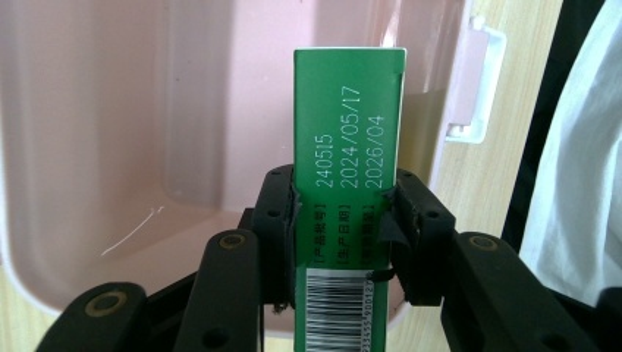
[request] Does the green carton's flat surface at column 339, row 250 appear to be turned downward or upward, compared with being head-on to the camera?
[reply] Down
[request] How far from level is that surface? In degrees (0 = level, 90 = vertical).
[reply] 9 degrees
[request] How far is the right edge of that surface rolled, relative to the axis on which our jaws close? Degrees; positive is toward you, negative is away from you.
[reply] 3
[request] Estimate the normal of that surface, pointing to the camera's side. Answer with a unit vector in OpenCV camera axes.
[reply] [-0.06, 0.10, -0.99]
